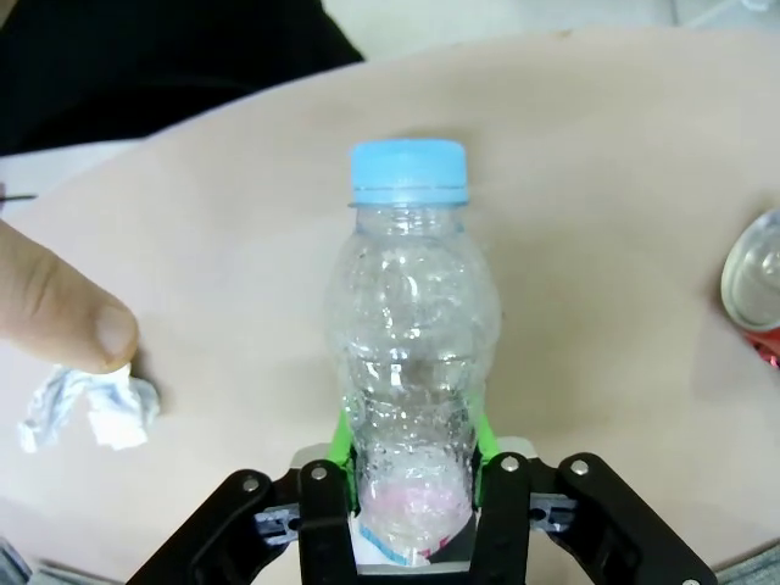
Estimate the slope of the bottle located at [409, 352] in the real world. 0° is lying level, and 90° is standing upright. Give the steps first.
Ends: lower [417, 564]; upper [399, 140]
Axis, upper to lower (right, down, forward): (0.05, 0.99, 0.11)
Up: (-0.15, 0.24, -0.96)
Result: 7°
